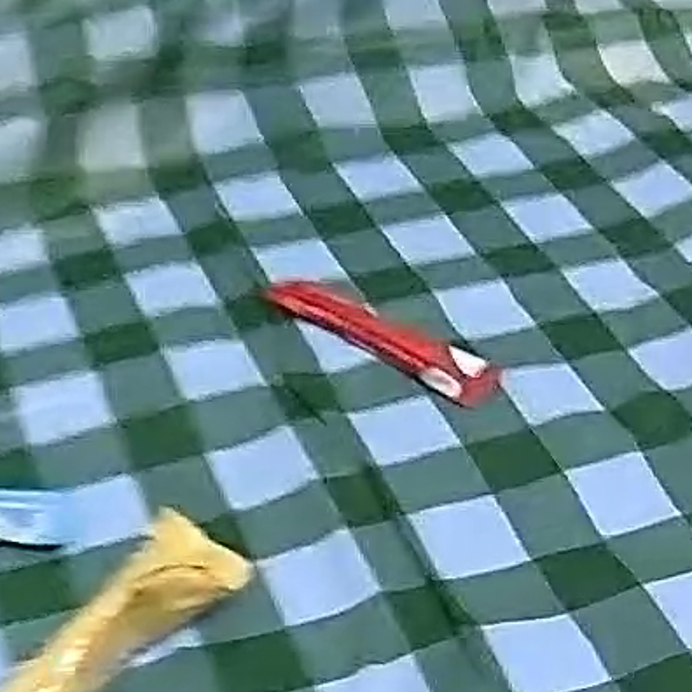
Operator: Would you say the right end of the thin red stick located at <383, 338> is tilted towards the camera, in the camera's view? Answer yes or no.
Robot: Yes.
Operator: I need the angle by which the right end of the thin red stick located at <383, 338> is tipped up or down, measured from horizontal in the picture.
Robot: 26° down.
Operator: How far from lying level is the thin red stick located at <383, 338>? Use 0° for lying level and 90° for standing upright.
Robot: 1°.
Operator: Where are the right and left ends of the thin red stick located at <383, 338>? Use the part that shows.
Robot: <497, 396> and <267, 282>
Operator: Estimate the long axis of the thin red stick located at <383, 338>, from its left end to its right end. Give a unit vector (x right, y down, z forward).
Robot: x=0.78, y=0.38, z=-0.50
